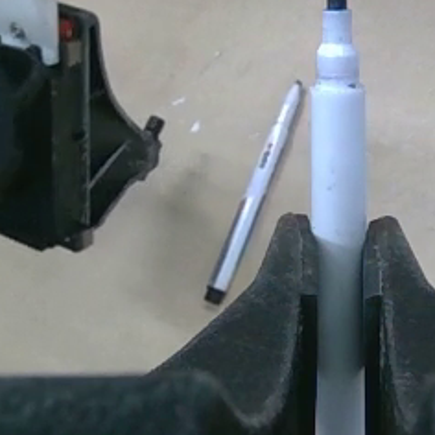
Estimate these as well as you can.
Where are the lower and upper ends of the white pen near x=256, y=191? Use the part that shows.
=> x=211, y=303 and x=300, y=82
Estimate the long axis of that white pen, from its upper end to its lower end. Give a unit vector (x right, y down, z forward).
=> [-0.37, 0.91, -0.18]
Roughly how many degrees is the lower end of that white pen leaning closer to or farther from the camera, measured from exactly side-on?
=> Closer to the camera by 13 degrees
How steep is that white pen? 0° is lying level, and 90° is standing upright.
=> 0 degrees
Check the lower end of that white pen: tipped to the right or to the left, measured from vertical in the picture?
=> To the left
